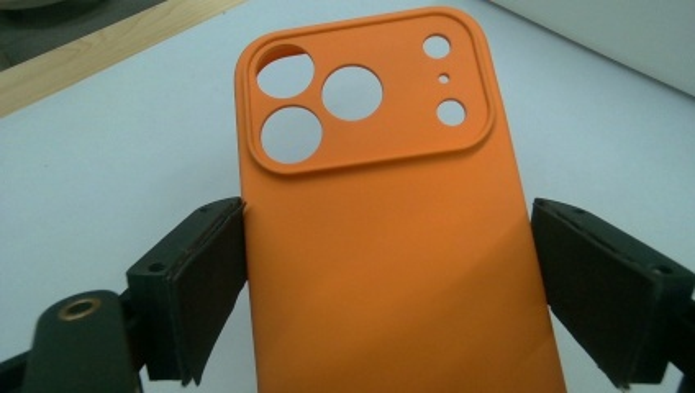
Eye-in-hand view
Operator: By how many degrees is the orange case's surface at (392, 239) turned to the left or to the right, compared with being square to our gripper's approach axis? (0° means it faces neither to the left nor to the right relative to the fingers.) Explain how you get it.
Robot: Normal (right, down, forward): [-0.05, -0.10, -0.99]
Fingers: [0.00, -0.30, 0.95]
Result: 3 degrees left
